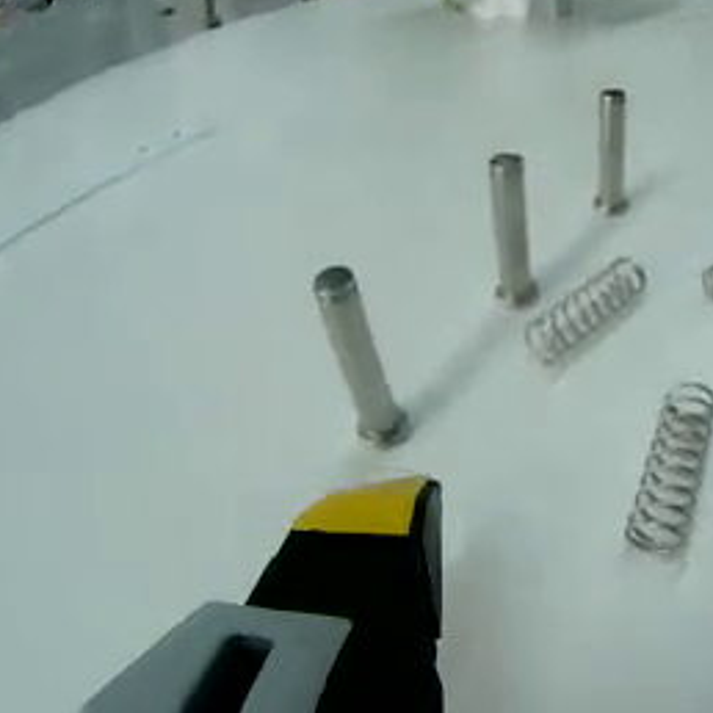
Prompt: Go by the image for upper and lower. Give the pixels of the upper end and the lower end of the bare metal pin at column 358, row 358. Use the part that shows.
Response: column 329, row 268 and column 391, row 446

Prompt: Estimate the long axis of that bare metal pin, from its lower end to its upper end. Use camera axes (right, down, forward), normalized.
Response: (-0.24, -0.71, -0.66)

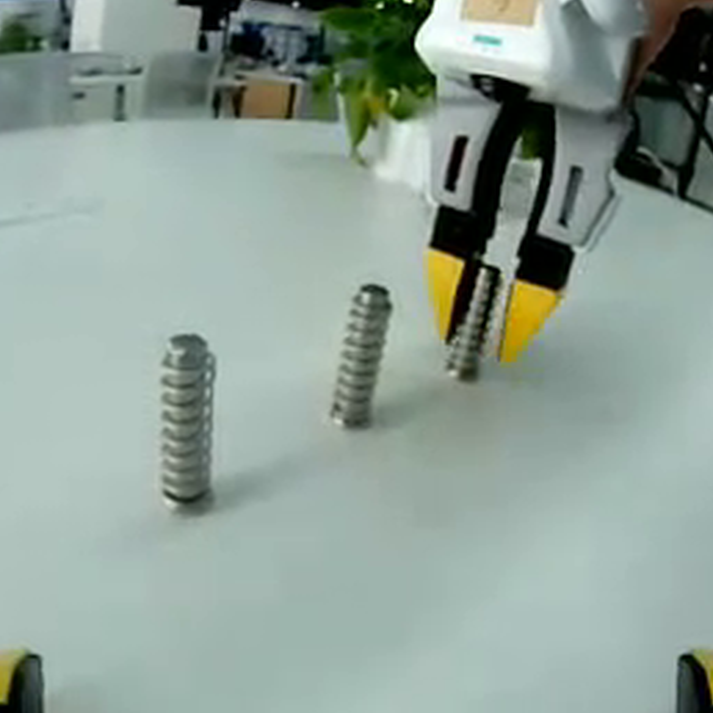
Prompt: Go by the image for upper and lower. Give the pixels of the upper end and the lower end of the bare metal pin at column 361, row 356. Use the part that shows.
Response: column 376, row 285 and column 346, row 427

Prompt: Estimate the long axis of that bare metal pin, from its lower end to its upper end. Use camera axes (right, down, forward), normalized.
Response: (0.17, -0.86, -0.48)

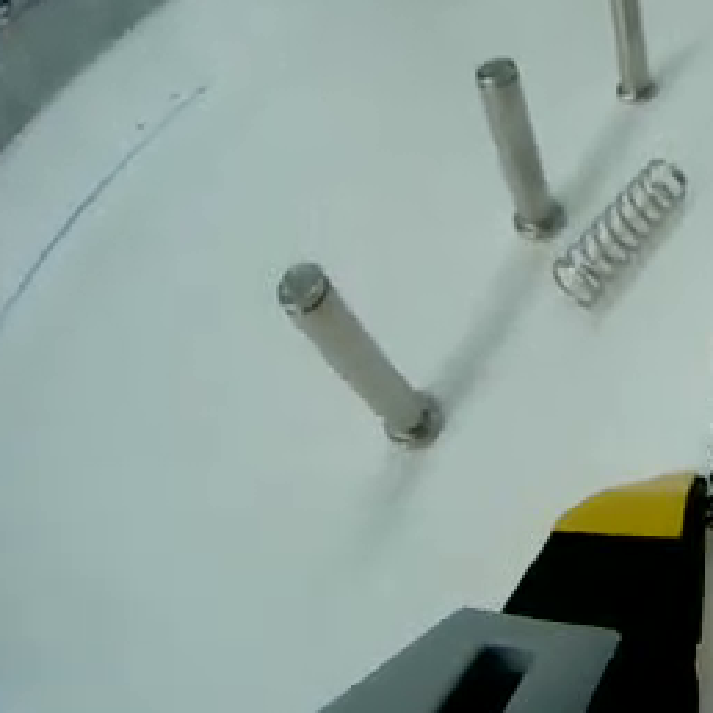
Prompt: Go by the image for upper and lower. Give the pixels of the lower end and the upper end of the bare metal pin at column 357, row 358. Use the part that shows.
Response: column 432, row 440 and column 288, row 269

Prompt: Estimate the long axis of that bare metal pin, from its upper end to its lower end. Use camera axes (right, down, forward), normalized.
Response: (0.47, 0.53, 0.71)

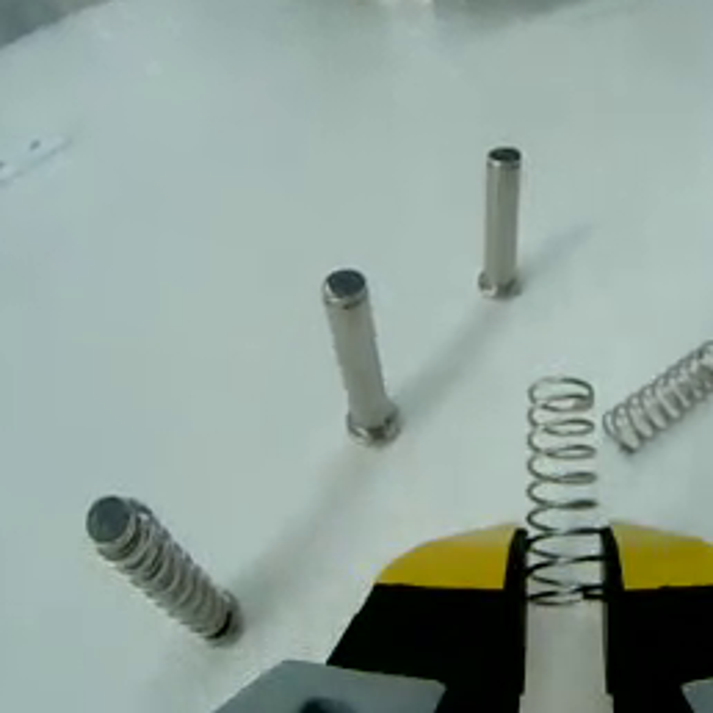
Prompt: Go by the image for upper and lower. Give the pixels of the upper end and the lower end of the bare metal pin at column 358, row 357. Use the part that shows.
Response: column 341, row 269 and column 378, row 444

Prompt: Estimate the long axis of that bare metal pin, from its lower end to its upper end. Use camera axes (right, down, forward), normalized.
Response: (-0.14, -0.67, -0.73)

